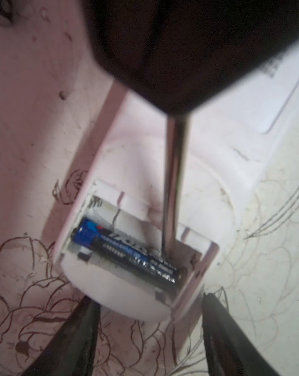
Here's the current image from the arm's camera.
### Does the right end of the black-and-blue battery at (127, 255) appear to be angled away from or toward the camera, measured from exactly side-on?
Away.

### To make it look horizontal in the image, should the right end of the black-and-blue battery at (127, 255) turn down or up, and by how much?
Turn it up by 30 deg.

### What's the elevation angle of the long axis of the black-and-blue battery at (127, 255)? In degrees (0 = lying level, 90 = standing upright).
2 deg.

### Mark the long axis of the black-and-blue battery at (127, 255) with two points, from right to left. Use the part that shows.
(178, 284) and (76, 226)

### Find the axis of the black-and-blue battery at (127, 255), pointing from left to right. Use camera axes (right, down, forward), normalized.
x=0.87, y=0.49, z=0.09

